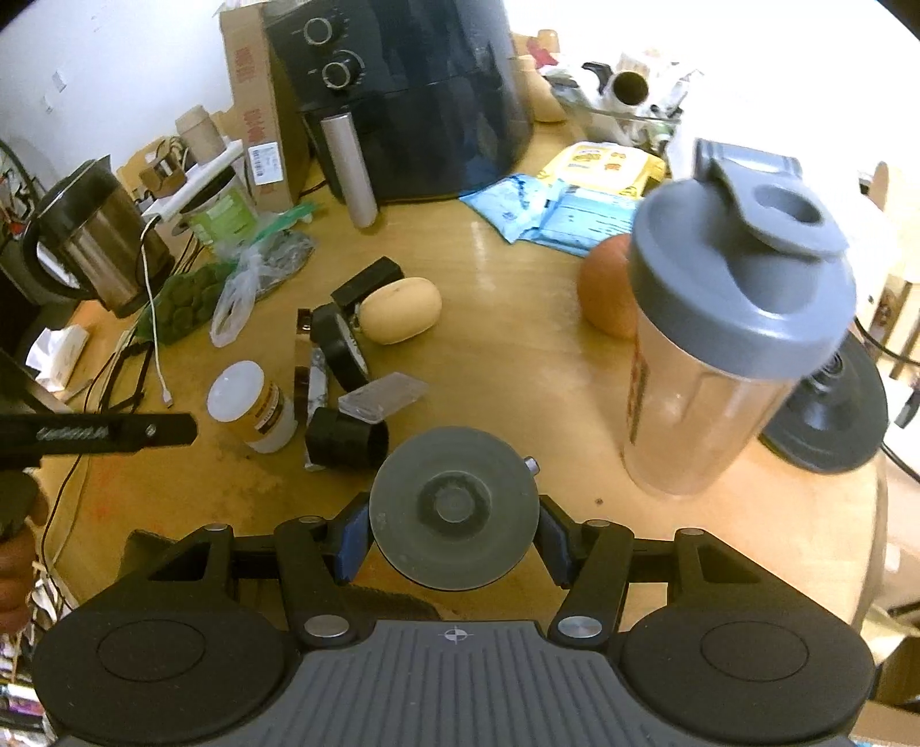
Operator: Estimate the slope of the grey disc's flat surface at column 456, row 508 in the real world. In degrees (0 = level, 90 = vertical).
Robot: 18°
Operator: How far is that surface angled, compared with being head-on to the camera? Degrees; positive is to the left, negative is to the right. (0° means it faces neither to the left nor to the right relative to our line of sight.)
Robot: -2
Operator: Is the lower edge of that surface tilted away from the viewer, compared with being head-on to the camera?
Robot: No
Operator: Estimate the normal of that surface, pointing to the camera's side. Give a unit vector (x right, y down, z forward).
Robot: x=0.04, y=-0.45, z=-0.89
